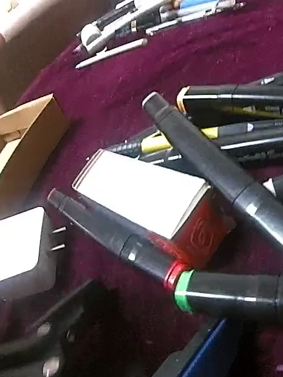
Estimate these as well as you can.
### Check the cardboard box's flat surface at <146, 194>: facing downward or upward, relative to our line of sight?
Up.

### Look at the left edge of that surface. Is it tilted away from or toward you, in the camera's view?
Away.

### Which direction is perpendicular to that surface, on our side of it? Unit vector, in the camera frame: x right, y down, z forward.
(-0.57, -0.57, -0.59)

